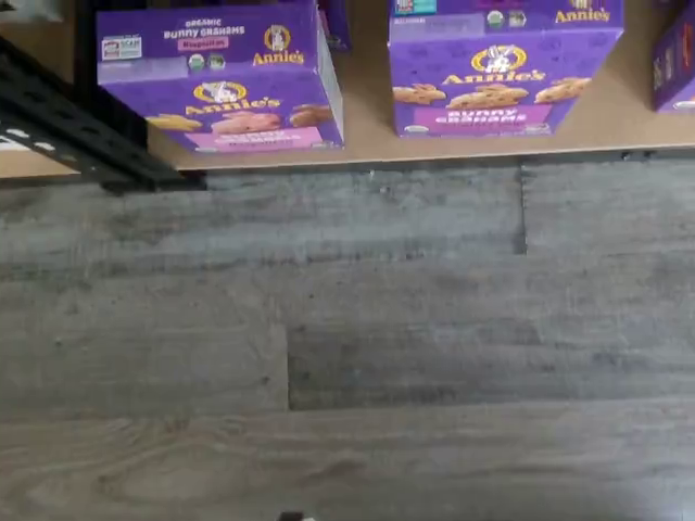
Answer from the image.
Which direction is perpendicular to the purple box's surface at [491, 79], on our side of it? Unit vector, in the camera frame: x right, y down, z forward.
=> (0.00, 0.99, -0.12)
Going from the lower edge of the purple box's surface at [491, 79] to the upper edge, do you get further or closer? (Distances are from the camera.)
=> closer
